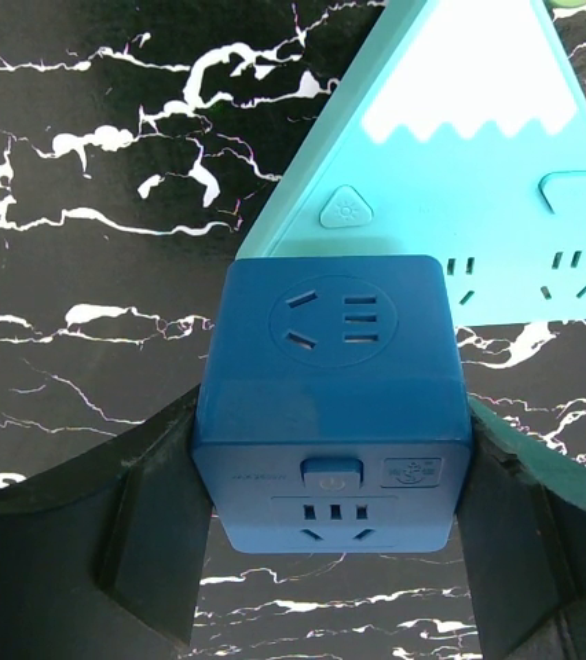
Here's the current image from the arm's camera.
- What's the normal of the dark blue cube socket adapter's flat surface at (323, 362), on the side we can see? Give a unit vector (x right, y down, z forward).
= x=-0.10, y=-0.61, z=-0.79
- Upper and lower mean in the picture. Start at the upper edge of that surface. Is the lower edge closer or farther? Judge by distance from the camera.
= closer
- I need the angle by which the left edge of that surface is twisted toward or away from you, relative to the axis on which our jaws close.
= away by 2°
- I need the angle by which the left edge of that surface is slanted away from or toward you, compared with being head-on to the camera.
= away by 4°
